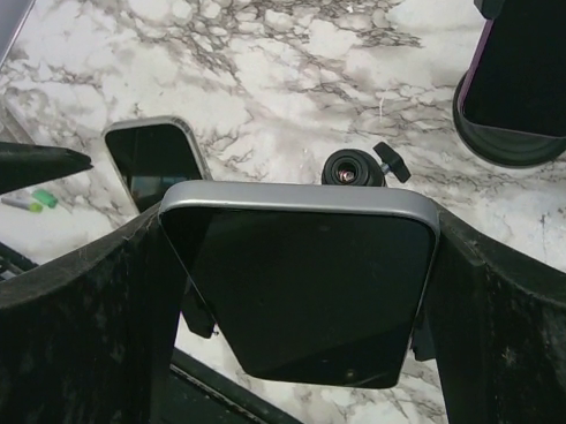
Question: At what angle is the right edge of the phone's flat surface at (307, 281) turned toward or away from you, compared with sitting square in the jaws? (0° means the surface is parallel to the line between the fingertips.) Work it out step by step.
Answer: Normal (right, down, forward): [-0.14, 0.81, -0.57]
Line between the fingertips: [1.00, -0.01, -0.09]
Result: 5 degrees toward

